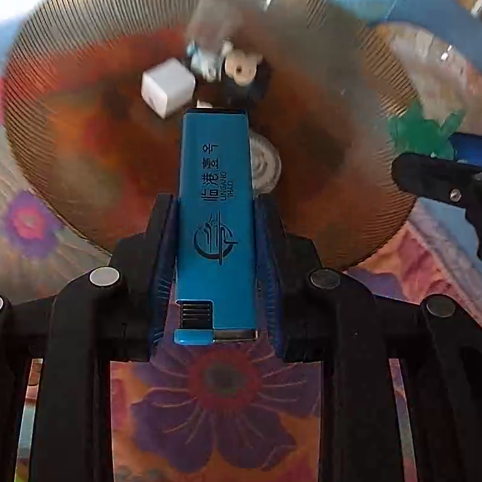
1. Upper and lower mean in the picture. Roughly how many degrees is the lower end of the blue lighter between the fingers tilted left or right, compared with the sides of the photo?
Right by 1 deg.
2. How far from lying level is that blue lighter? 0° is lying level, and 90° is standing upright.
1 deg.
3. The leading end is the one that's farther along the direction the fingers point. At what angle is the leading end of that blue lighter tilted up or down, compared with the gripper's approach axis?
Up by 37 deg.
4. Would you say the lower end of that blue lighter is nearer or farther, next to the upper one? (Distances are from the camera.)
Nearer.
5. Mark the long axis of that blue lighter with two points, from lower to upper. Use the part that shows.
column 218, row 345 and column 216, row 107
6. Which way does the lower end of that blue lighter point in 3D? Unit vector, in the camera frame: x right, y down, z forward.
(0.04, 0.95, -0.30)
